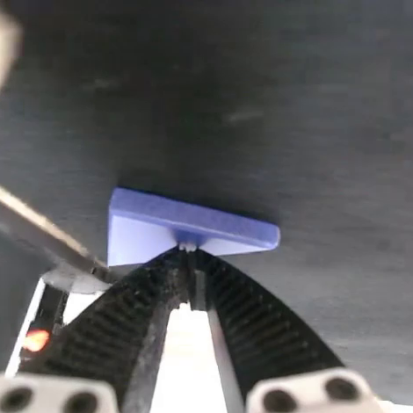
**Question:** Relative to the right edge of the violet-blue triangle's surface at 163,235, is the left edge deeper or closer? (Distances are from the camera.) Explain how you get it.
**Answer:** Normal (right, down, forward): [-0.12, 0.90, -0.41]
Result: deeper

